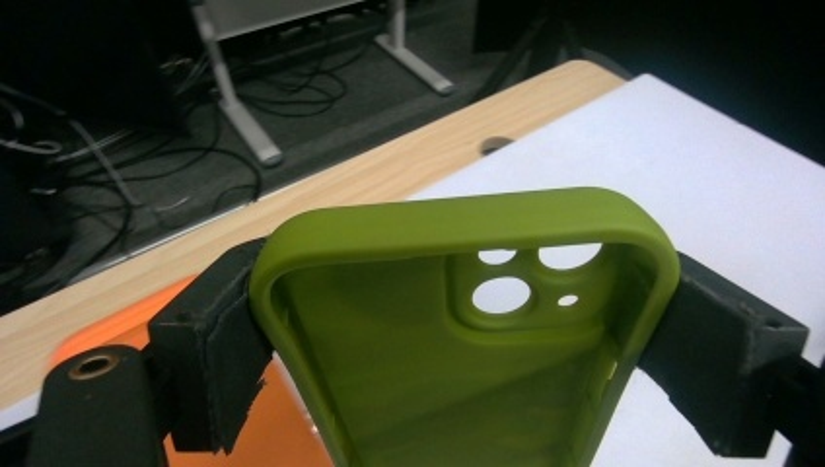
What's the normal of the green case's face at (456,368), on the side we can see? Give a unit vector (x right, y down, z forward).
x=0.05, y=0.57, z=-0.82
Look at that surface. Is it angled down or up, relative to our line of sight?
Down.
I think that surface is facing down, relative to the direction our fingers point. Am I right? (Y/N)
Y
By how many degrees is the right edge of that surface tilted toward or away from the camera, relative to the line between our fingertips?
Away by 3 degrees.
